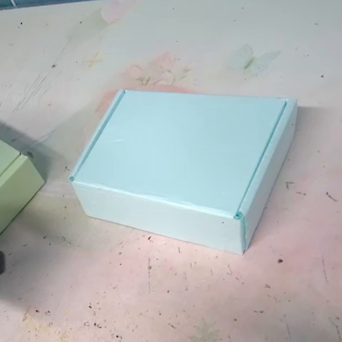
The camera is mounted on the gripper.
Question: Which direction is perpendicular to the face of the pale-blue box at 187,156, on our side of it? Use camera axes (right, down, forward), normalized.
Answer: (-0.23, -0.65, -0.72)

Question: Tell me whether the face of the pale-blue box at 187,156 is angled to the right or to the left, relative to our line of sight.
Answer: To the left

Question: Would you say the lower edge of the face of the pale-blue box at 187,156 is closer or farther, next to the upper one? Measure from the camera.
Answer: Closer

